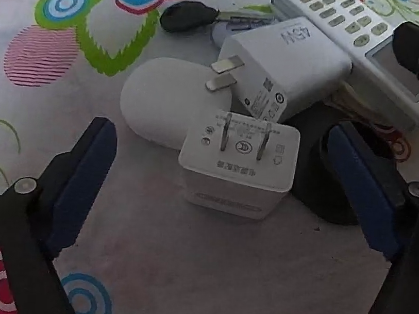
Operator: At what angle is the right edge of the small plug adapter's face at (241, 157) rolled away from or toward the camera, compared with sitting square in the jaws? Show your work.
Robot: Normal (right, down, forward): [0.01, -0.26, -0.96]
Line between the fingertips: [1.00, 0.01, -0.02]
Result: Away from the camera by 1 degree
